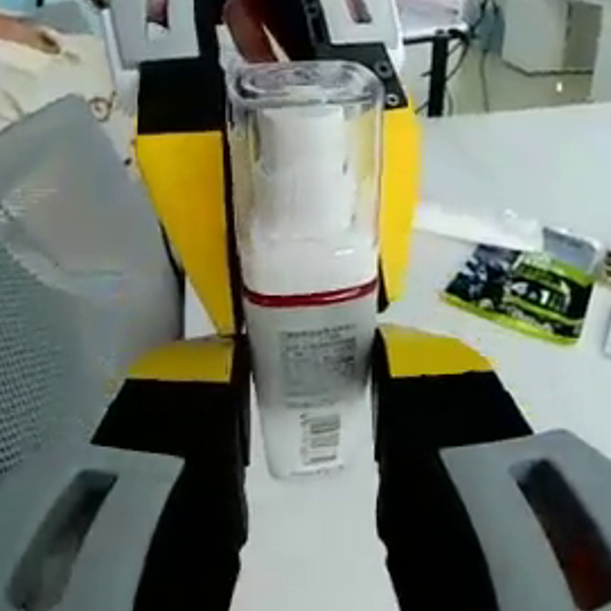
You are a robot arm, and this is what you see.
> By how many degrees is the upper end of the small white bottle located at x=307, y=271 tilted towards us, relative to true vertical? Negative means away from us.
-8
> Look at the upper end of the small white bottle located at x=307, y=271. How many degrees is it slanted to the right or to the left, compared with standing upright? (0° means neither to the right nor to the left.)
To the right by 1°.
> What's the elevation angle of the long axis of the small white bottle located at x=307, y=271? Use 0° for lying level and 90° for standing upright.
82°.
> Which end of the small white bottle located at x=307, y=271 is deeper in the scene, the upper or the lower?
The lower end.
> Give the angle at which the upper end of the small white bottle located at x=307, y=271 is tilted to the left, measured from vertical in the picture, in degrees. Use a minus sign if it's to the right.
0
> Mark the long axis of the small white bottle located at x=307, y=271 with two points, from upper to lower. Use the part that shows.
x=306, y=62 and x=309, y=476
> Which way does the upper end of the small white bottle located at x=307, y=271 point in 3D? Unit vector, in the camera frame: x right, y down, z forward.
x=-0.01, y=-0.82, z=-0.57
